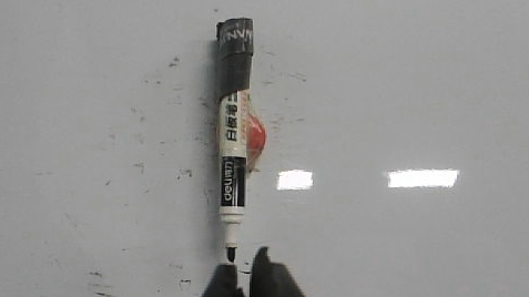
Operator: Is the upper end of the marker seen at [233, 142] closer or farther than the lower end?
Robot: Farther.
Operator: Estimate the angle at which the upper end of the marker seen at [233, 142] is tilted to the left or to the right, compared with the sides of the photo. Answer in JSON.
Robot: {"direction": "none", "degrees": 0}
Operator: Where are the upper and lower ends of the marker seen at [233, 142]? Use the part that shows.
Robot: [233, 17] and [232, 262]
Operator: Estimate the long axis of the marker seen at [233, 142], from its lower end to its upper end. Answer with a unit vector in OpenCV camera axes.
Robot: x=0.00, y=-0.99, z=0.13
